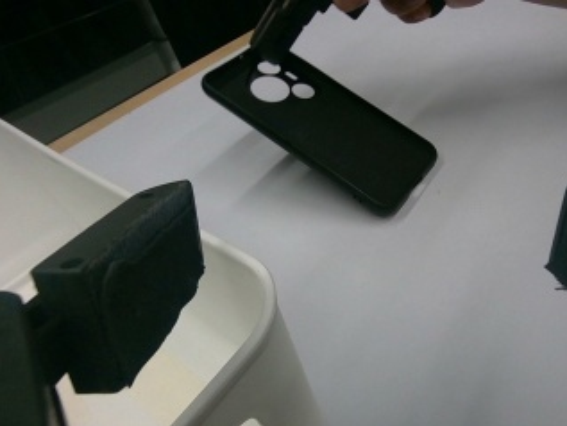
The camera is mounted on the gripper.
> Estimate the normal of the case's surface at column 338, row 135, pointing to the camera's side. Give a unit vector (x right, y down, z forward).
x=0.04, y=-0.53, z=-0.85
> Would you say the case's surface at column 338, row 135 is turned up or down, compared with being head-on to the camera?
Up.
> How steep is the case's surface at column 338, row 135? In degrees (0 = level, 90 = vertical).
25°.
